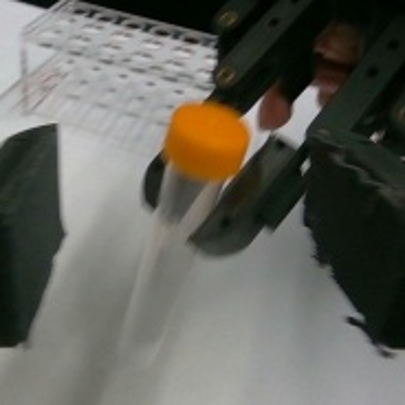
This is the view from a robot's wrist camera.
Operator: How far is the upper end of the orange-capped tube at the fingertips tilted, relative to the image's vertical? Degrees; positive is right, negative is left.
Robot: 18
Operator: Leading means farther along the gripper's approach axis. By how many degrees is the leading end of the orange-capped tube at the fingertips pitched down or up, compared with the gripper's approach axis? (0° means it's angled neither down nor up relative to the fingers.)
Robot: 72° down
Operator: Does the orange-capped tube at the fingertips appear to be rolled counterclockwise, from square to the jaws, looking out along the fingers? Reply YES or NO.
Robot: NO
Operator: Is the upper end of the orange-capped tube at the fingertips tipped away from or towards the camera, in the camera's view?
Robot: towards
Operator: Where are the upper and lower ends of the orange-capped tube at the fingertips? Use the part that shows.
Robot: (x=217, y=103) and (x=132, y=362)
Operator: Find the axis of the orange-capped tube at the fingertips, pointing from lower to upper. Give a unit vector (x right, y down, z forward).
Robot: (0.26, -0.71, -0.65)
